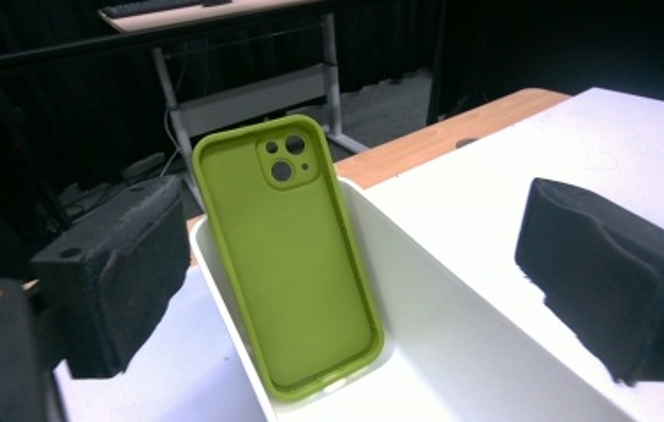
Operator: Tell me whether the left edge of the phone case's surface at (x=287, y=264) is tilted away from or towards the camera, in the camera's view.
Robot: Towards.
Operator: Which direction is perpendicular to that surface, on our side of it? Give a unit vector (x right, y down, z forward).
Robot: [0.31, -0.02, -0.95]
